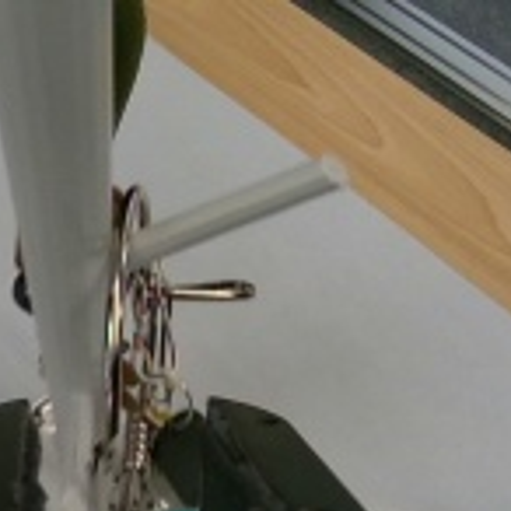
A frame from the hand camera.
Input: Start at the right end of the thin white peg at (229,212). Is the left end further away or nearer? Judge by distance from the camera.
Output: Further away.
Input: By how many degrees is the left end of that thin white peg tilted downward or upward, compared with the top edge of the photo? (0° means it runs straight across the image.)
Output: Downward by 22°.
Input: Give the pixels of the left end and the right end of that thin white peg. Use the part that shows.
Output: (125,255) and (342,167)
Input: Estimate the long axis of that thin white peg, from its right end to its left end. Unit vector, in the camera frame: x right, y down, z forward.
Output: x=-0.91, y=0.32, z=0.26
